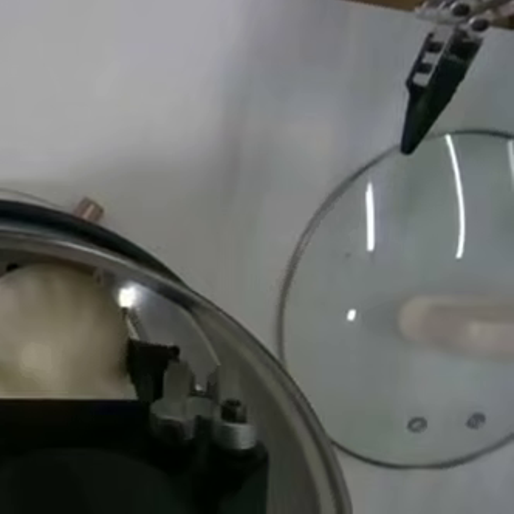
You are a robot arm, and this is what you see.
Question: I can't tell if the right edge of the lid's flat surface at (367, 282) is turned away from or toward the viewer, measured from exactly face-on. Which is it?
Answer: away

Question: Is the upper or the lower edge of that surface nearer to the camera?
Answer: upper

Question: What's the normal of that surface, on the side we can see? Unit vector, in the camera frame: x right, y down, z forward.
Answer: [0.49, 0.18, -0.85]

